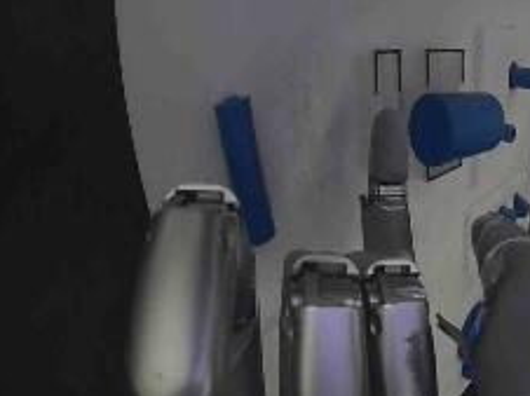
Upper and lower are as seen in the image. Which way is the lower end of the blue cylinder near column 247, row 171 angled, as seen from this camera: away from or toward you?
Away.
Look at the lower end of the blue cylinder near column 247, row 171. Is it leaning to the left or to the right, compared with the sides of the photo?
Right.
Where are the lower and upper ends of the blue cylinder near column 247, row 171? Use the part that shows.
column 267, row 241 and column 229, row 97
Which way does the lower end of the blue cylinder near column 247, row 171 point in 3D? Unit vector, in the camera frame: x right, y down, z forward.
(0.31, 0.89, 0.34)
